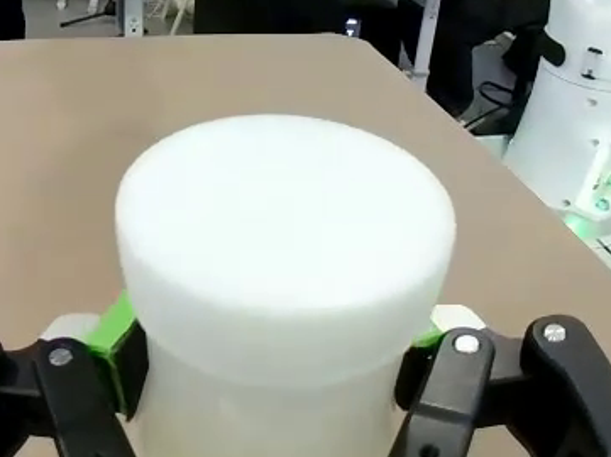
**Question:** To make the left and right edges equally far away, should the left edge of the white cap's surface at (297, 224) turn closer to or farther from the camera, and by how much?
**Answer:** Turn it farther from the camera by 3 degrees

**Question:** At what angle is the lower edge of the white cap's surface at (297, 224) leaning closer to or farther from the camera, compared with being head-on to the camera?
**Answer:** Closer to the camera by 50 degrees

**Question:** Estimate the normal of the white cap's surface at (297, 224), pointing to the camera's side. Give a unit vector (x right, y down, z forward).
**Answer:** [0.05, -0.76, -0.65]

